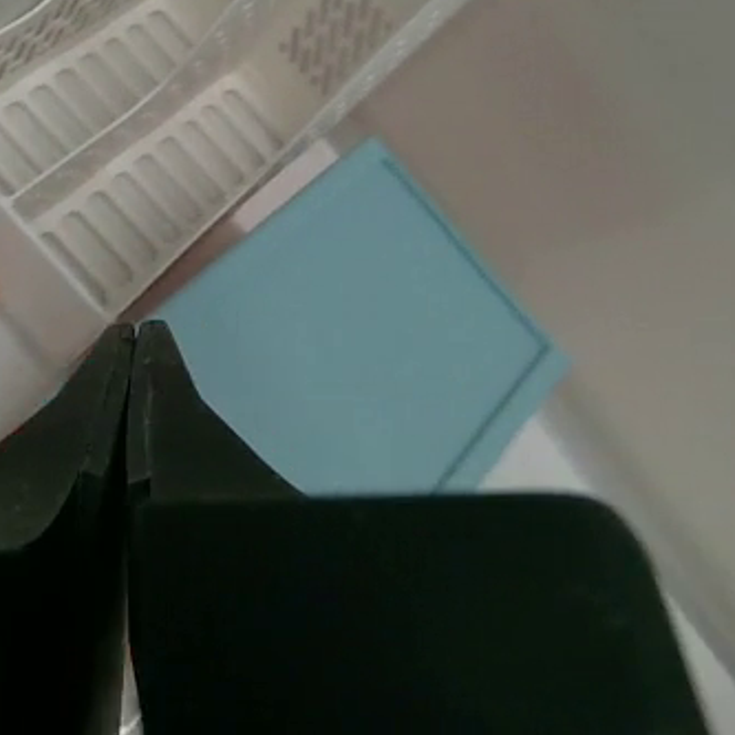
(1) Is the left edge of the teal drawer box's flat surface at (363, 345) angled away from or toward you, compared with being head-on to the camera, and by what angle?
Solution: 35° toward me
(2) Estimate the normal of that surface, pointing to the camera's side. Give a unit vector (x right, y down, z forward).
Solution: (0.56, -0.25, -0.79)
